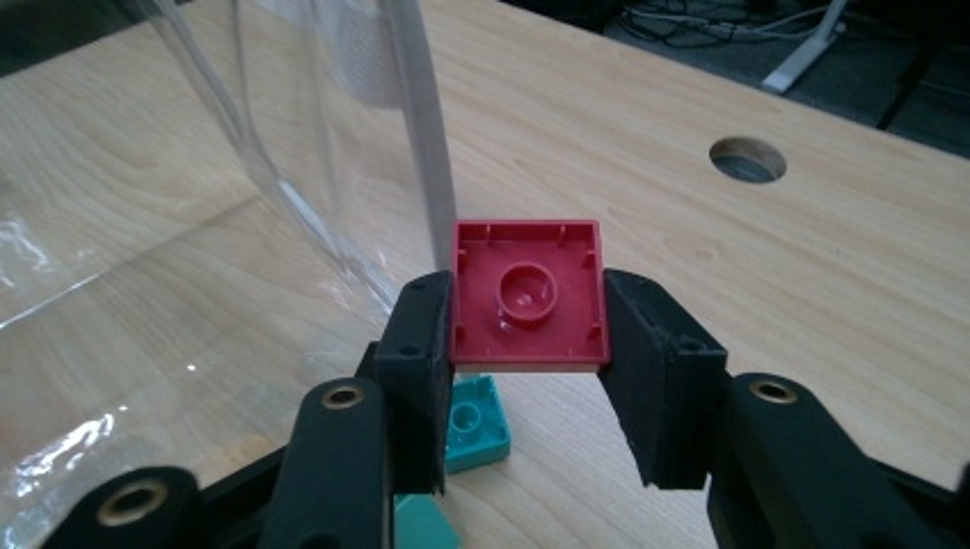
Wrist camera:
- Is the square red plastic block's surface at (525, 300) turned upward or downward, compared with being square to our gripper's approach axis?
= Upward.
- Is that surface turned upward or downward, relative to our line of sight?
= Upward.
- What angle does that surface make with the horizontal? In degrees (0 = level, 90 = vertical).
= 11°.
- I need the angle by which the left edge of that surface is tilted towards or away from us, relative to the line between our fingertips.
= Away from us by 2°.
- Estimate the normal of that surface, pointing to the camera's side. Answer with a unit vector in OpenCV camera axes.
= [-0.03, -0.45, -0.89]
